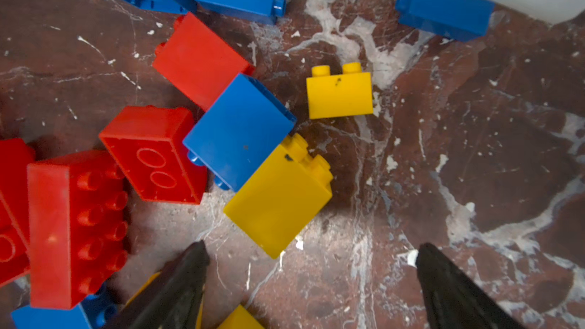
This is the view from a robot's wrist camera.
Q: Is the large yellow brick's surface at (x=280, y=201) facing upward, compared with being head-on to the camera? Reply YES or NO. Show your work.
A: Normal (right, down, forward): x=-0.10, y=0.26, z=-0.96
Result: NO
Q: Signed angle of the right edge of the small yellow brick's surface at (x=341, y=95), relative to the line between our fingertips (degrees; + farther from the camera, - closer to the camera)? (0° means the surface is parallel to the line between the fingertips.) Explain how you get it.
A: Normal (right, down, forward): x=-0.10, y=0.26, z=-0.96
Line between the fingertips: x=1.00, y=0.00, z=-0.06
Result: -3
